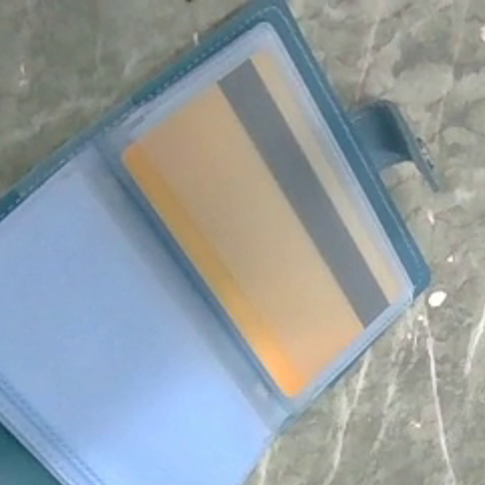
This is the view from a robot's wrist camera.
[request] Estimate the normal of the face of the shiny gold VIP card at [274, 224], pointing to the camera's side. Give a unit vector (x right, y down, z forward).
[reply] (0.50, -0.02, -0.87)
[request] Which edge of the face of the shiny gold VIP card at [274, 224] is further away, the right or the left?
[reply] Right.
